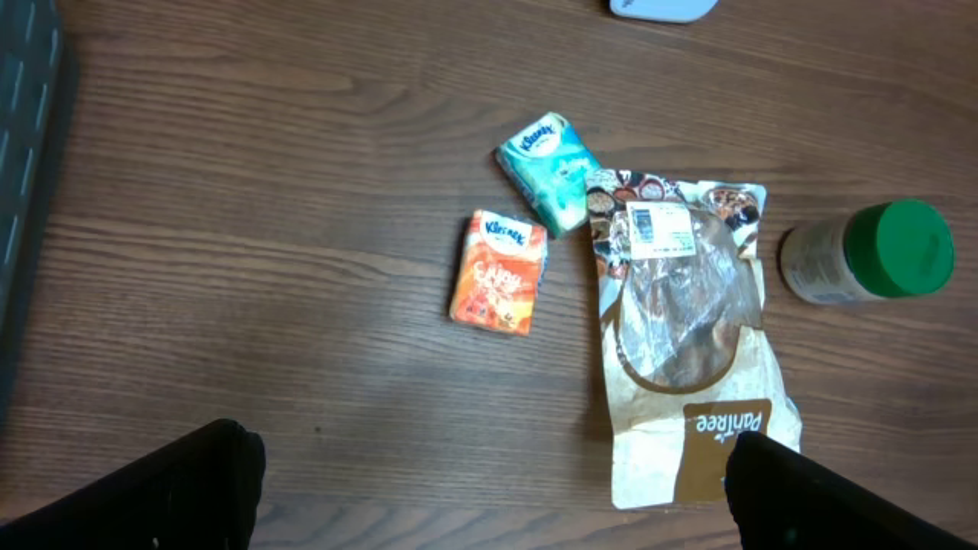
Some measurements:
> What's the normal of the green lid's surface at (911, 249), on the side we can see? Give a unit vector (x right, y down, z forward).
x=0.22, y=-0.12, z=-0.97
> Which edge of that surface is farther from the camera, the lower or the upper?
upper
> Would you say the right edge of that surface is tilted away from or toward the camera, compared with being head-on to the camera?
away
